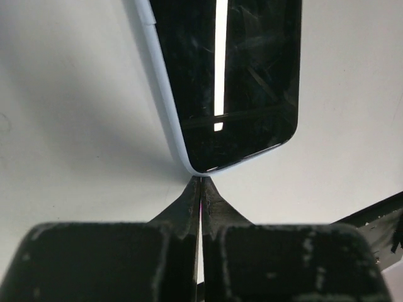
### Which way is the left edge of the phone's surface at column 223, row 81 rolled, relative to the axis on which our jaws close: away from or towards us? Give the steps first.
Normal (right, down, forward): [0.41, 0.37, -0.84]
Line between the fingertips: [1.00, -0.01, -0.01]
Result: Towards us.

